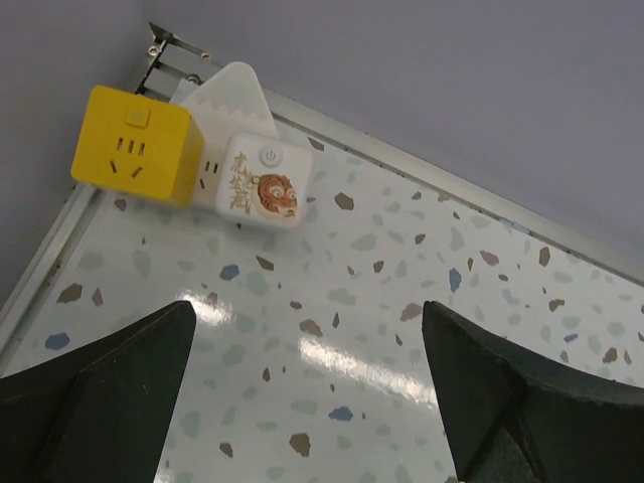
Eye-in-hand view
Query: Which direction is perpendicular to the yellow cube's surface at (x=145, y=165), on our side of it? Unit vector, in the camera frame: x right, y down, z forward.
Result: [0.16, -0.01, -0.99]
